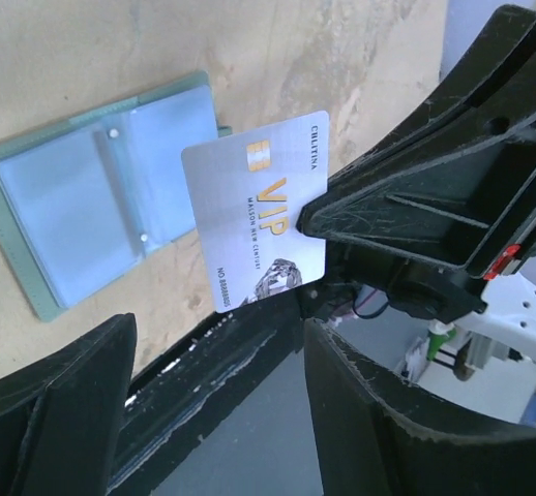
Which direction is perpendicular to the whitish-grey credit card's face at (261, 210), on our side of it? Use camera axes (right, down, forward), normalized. (0.33, 0.60, -0.73)
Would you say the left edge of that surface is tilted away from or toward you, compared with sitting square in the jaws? toward
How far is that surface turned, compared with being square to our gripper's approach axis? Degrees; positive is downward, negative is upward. -10
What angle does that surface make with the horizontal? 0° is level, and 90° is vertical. 32°
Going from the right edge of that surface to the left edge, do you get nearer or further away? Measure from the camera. nearer
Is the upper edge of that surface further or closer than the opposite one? closer
